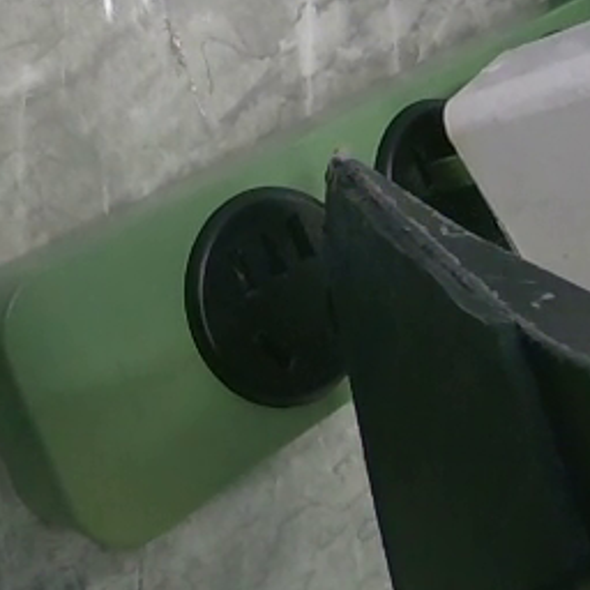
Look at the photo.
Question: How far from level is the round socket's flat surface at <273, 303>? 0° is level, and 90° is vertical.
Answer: 2 deg

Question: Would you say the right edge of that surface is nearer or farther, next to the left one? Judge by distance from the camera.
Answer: farther

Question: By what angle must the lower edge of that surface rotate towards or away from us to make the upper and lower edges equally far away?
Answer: turn it 2 deg away from us

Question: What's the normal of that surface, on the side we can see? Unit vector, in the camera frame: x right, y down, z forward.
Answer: (0.60, -0.04, -0.80)

